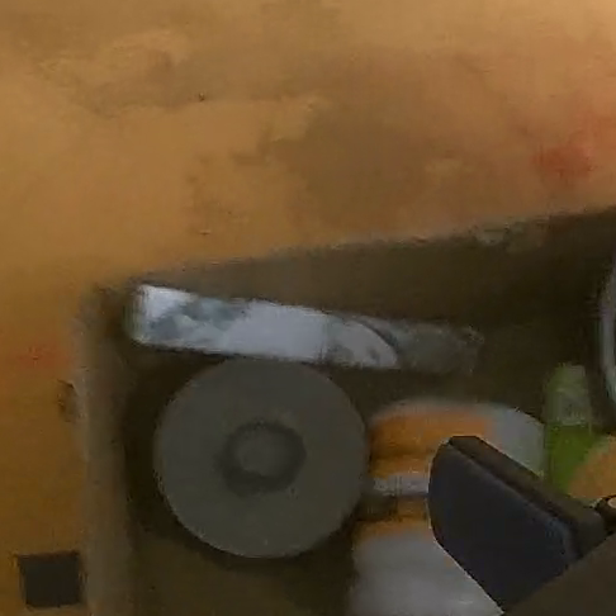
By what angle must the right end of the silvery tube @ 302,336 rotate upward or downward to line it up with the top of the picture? Turn it 6 degrees up
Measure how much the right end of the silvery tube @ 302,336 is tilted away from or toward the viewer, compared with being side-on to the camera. 34 degrees away
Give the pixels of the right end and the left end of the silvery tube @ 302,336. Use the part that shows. 479,355 and 126,315
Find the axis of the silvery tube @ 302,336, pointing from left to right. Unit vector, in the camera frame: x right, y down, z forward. (0.83, 0.11, 0.54)
